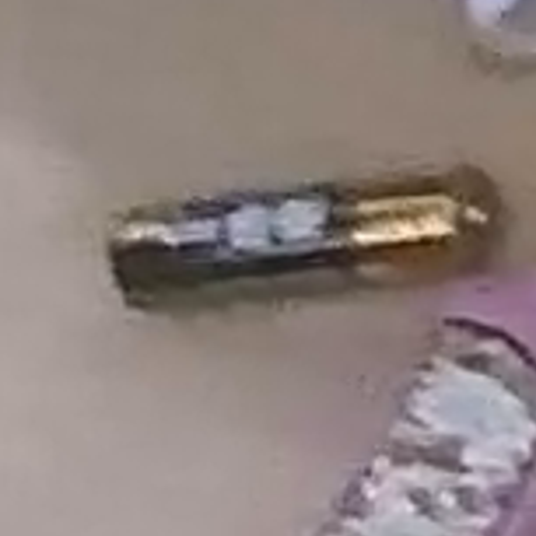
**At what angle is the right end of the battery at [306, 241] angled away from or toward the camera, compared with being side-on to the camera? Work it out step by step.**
Ends: right [509, 220]; left [105, 259]
Axis, left to right (right, down, forward): x=0.85, y=-0.09, z=-0.52
Result: toward by 31°

